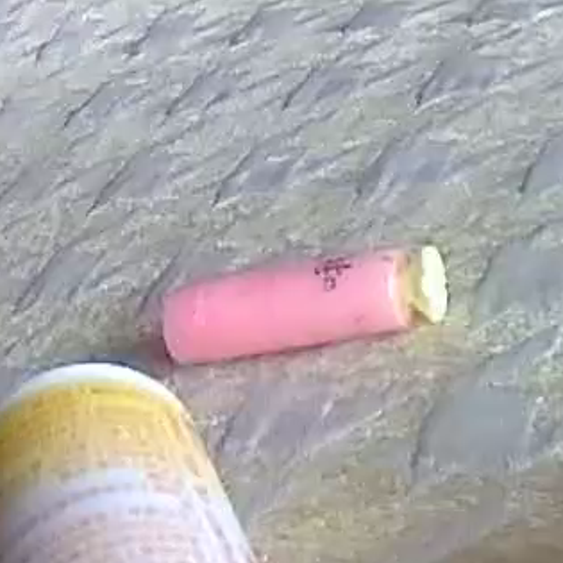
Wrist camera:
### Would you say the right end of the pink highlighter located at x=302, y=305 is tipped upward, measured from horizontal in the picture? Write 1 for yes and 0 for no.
1

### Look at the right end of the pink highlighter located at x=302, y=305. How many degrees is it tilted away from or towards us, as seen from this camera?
Towards by 20 degrees.

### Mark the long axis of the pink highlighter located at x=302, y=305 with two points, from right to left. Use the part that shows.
x=445, y=281 and x=160, y=331

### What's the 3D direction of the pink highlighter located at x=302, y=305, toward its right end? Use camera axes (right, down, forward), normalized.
x=0.93, y=-0.15, z=-0.35

